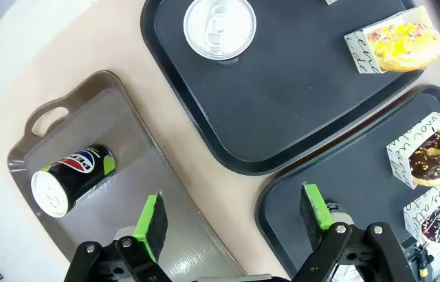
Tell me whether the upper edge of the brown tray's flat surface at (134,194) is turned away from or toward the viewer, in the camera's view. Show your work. Normal (right, down, forward): [-0.06, 0.26, -0.96]
Result: toward
